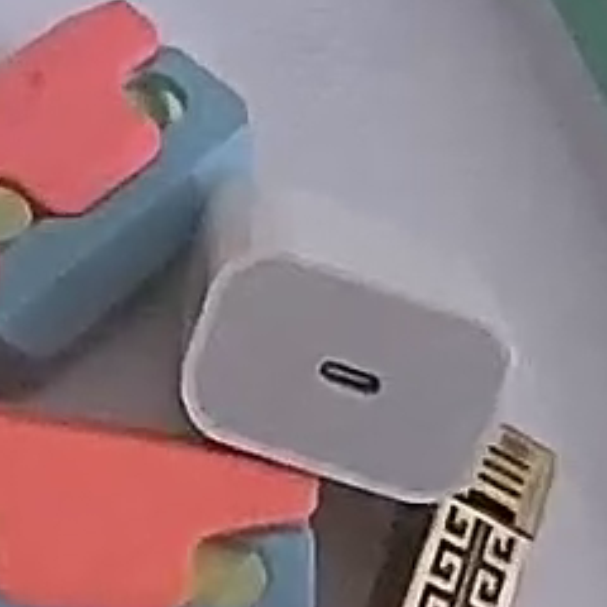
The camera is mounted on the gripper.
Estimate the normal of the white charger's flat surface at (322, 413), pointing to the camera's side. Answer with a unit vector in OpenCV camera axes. x=0.09, y=0.26, z=-0.96
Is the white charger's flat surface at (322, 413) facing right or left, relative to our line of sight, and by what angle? Right by 6 degrees.
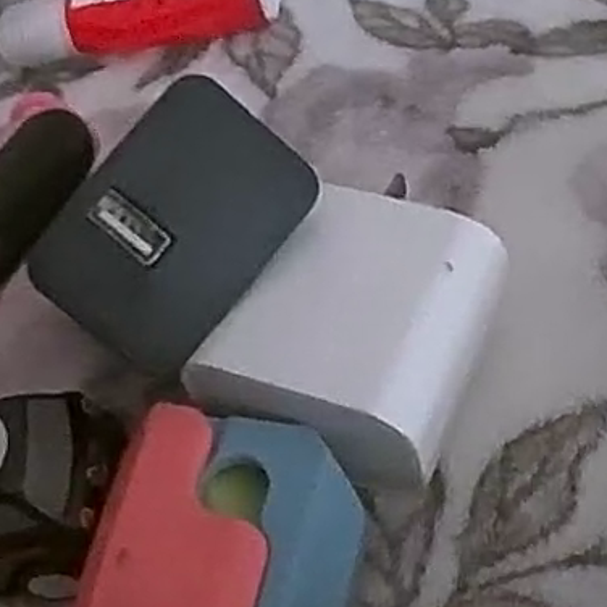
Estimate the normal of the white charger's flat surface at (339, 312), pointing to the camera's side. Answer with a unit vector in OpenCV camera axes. x=-0.18, y=-0.57, z=-0.80
